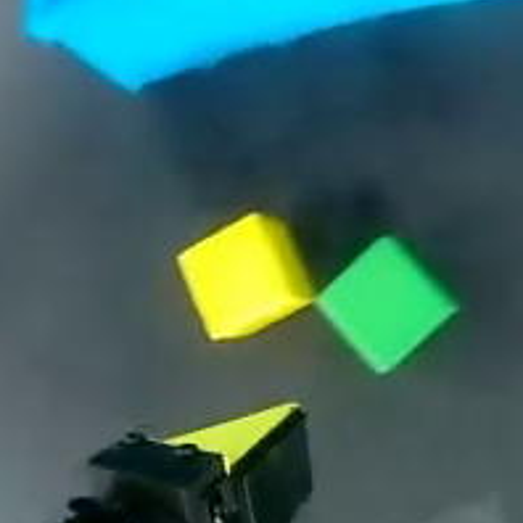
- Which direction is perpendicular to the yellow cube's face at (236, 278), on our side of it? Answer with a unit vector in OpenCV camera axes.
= (-0.36, -0.09, -0.93)
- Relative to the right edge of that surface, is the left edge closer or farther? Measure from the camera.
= Farther.
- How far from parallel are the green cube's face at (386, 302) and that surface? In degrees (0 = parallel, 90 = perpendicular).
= 2 degrees.
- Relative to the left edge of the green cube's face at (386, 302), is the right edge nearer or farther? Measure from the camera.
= Nearer.
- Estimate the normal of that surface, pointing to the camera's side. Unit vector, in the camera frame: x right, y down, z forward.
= (-0.37, -0.06, -0.93)
